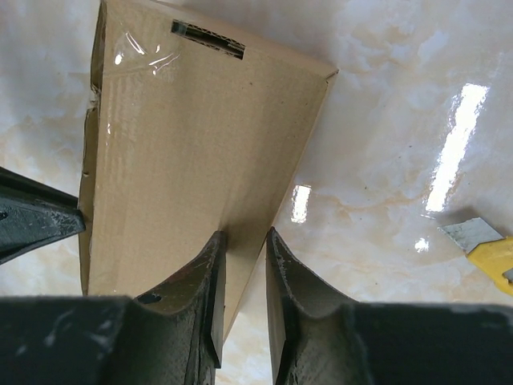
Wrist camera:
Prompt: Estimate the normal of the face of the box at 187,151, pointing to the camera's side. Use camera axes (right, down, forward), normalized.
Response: (-0.24, 0.39, -0.89)

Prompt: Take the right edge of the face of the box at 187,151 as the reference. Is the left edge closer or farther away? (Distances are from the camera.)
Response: farther away

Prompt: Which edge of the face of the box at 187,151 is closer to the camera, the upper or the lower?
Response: upper

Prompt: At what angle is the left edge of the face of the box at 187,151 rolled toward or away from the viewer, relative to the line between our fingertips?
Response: away by 15 deg

